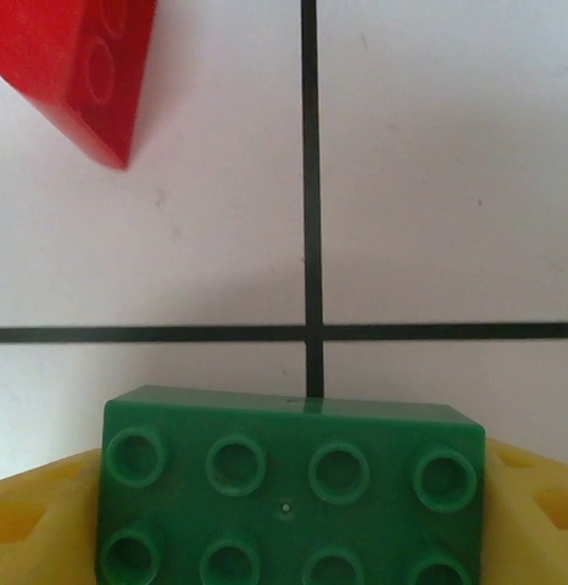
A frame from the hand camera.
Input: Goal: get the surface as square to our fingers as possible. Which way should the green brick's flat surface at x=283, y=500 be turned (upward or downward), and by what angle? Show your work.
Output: Normal (right, down, forward): [-0.03, -0.06, -1.00]
Fingers: [-0.02, -0.44, 0.90]
Result: turn it 29° downward
